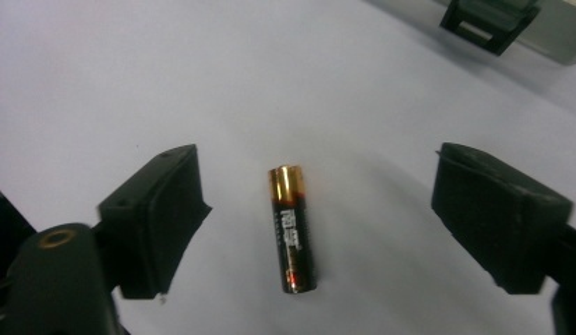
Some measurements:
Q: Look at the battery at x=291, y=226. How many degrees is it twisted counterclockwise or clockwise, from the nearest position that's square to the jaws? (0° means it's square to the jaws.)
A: Counterclockwise by 7°.
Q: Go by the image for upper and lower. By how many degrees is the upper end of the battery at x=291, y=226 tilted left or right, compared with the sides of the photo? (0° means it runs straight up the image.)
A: Left by 6°.
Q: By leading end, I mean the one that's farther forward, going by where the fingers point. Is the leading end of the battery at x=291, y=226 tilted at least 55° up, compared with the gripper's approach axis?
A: Yes.
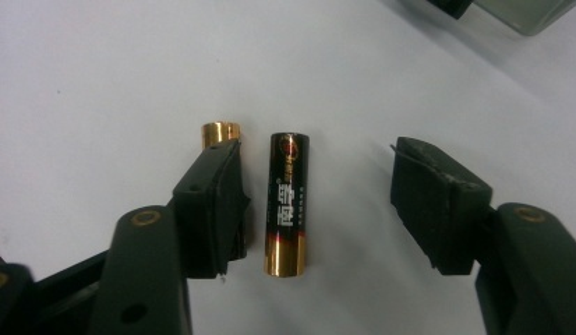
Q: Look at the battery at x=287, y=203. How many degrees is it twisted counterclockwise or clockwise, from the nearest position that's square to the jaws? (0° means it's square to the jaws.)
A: Clockwise by 2°.
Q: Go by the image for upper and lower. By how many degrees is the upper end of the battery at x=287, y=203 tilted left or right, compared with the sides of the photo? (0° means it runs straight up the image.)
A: Right by 2°.
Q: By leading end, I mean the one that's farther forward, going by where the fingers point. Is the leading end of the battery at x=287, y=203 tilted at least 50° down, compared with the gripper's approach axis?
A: No.
